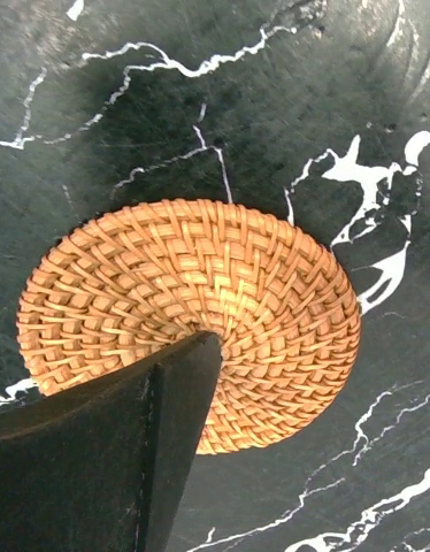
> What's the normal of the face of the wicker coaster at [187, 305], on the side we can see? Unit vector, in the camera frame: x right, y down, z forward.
[-0.05, 0.40, -0.92]
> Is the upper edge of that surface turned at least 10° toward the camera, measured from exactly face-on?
yes
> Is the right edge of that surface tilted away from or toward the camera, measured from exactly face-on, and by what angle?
toward the camera by 6°
